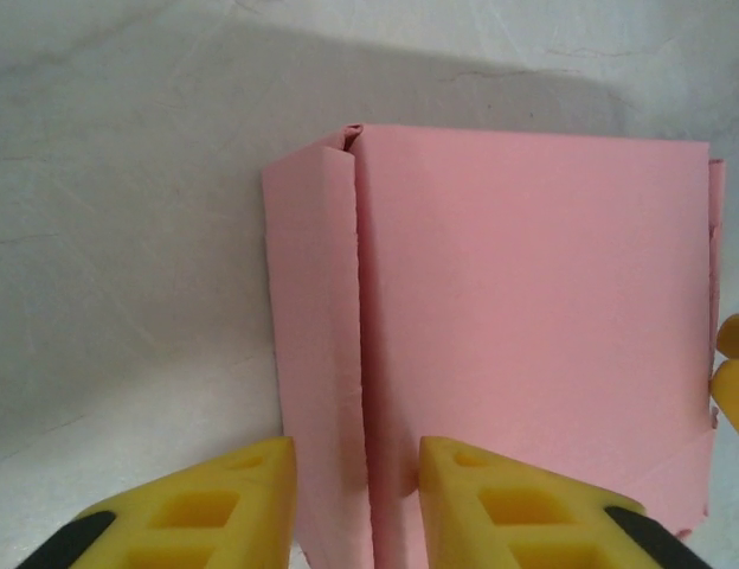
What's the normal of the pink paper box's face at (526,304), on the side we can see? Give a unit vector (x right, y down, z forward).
(0.54, 0.06, -0.84)
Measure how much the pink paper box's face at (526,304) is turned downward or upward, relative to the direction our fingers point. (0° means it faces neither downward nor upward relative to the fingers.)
Up by 22°
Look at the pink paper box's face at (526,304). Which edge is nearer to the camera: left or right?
Left
